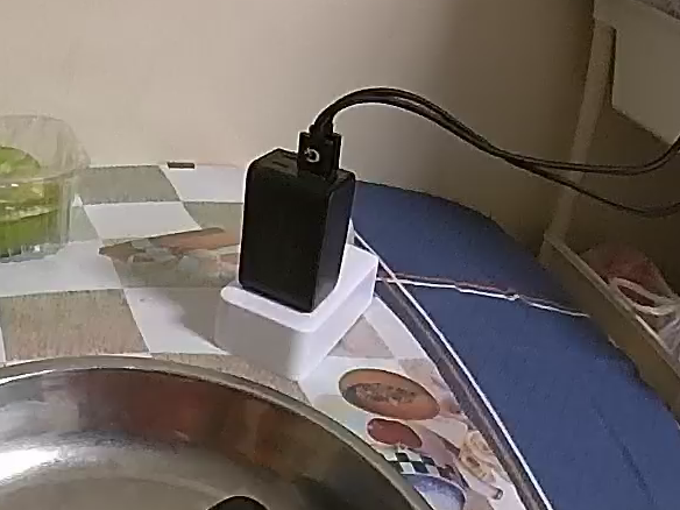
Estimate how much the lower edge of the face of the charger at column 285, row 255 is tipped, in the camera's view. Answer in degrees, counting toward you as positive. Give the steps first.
Normal (right, down, forward): (-0.28, 0.37, -0.88)
Result: -24

